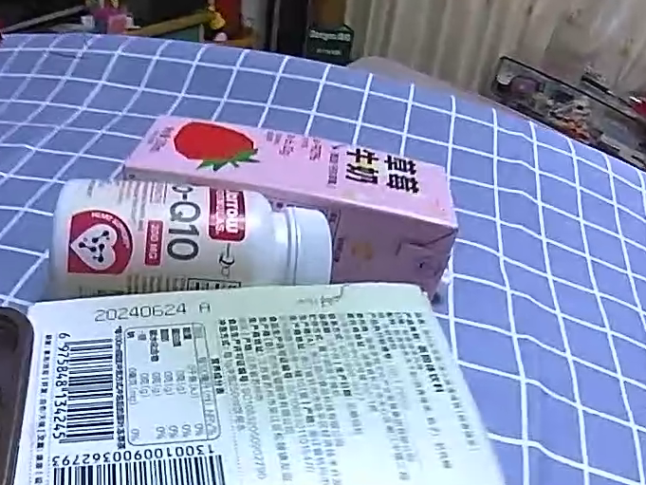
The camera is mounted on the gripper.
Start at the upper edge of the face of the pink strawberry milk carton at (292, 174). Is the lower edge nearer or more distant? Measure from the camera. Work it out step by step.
Normal (right, down, forward): (0.19, -0.79, -0.58)
Result: nearer

